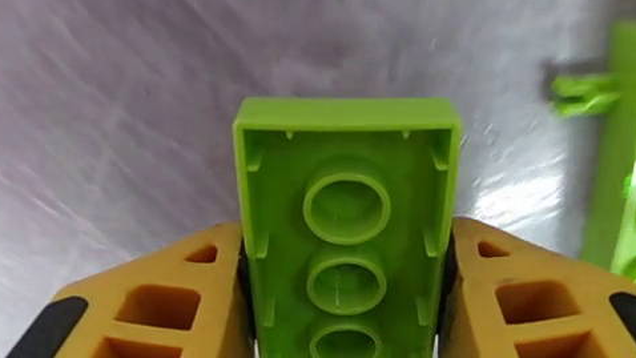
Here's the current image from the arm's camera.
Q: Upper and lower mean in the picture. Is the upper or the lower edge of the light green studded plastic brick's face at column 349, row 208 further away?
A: Lower.
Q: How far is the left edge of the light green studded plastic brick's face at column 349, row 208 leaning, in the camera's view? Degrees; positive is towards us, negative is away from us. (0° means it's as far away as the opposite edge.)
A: 0
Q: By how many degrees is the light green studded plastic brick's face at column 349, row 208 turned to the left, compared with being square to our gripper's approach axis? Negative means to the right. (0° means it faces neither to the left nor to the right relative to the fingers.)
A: 0
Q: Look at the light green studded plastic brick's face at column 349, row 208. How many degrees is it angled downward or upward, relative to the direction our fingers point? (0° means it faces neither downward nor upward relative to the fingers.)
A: 27 degrees up.
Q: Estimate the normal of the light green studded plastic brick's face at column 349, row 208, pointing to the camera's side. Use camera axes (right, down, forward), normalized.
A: [-0.05, 0.37, -0.93]
